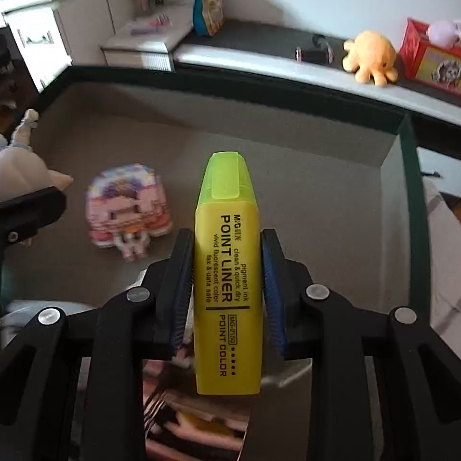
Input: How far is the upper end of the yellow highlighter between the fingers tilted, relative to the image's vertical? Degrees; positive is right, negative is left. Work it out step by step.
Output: Ends: upper (227, 152); lower (228, 395)
Result: 0
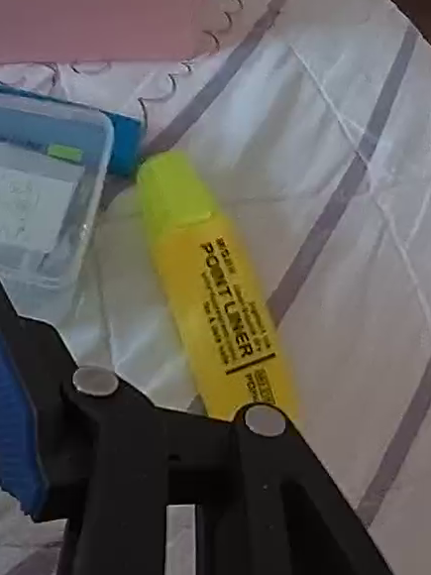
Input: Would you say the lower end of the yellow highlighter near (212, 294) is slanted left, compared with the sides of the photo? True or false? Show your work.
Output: Ends: lower (261, 434); upper (151, 156)
Result: False
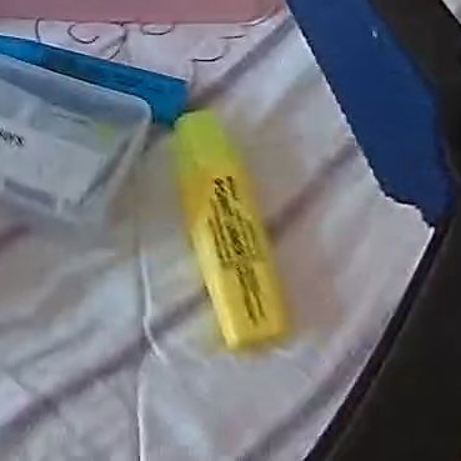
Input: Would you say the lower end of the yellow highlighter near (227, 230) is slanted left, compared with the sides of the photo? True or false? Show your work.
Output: Ends: lower (261, 350); upper (190, 107)
Result: False
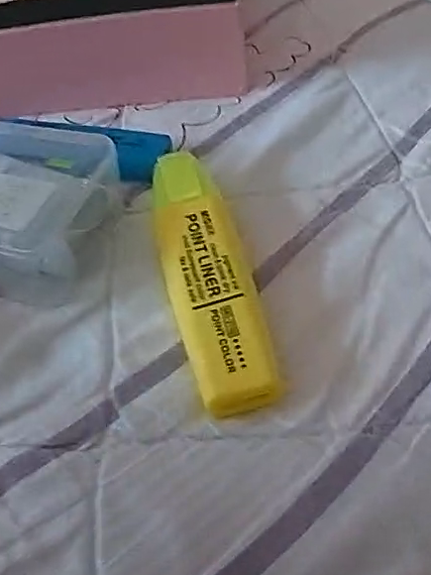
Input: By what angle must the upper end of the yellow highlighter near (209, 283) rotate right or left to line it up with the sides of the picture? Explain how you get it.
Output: Ends: upper (168, 152); lower (249, 413)
Result: Turn it right by 17 degrees
